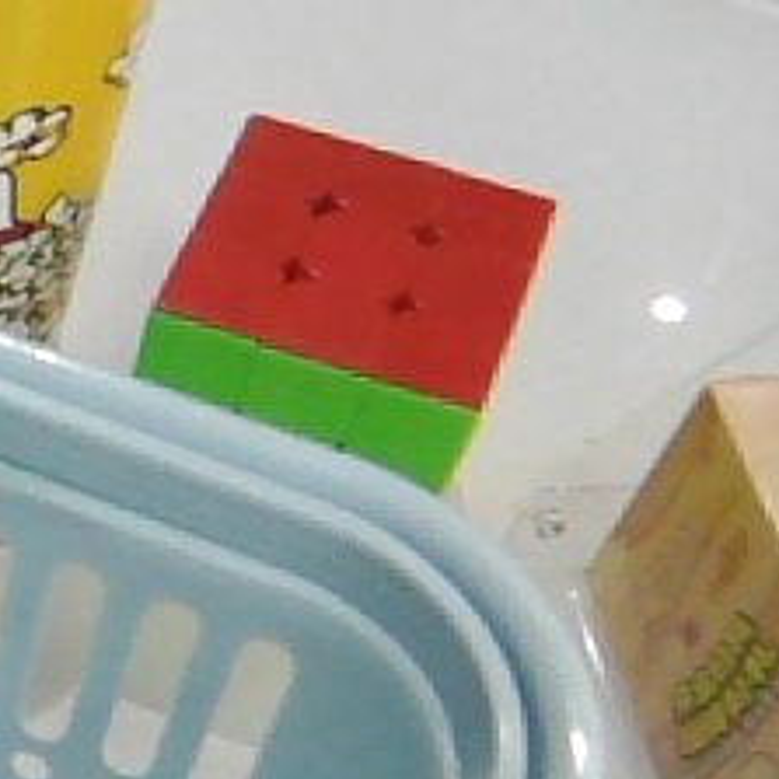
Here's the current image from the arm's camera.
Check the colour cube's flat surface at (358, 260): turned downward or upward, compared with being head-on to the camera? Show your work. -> Normal (right, down, forward): (0.28, -0.69, -0.67)
Result: upward
